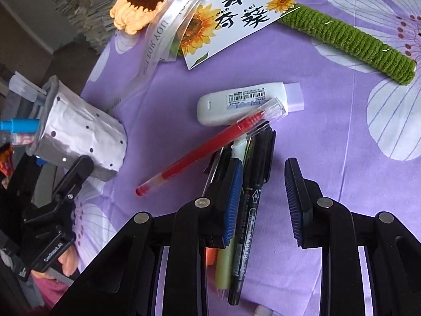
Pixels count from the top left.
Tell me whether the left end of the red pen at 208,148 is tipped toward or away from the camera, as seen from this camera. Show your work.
Ends: left 136,192; right 282,103
Axis, right to left (right, down, forward): (-0.78, 0.46, 0.42)
Result: Away.
